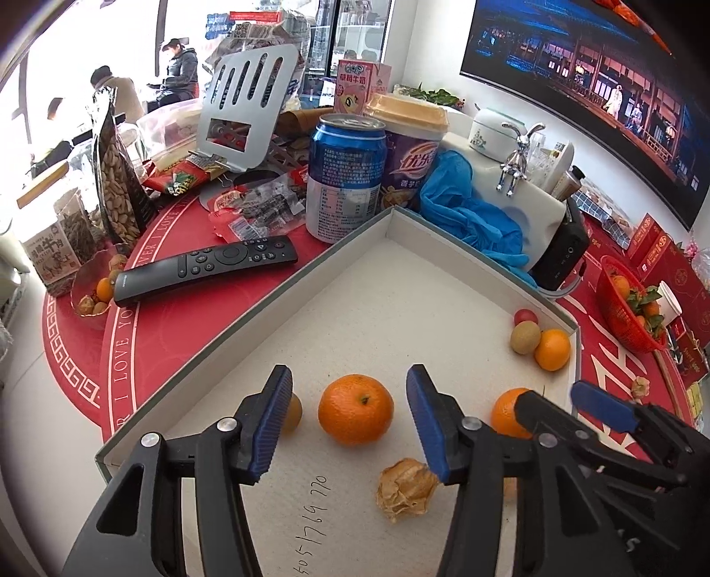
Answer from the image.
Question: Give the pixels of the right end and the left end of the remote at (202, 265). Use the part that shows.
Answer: (295, 244) and (112, 292)

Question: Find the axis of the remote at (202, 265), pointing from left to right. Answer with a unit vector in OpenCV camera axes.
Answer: x=0.86, y=-0.23, z=0.45

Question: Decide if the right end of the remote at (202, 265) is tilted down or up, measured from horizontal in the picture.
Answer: up

